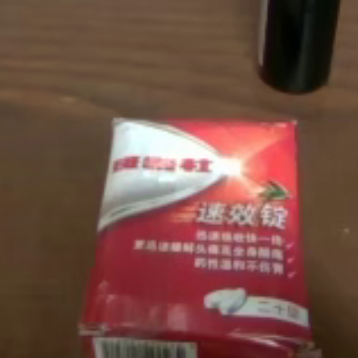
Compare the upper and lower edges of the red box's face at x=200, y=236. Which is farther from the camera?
the upper edge

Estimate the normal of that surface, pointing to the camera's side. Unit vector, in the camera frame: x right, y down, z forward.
(-0.01, -0.60, -0.80)

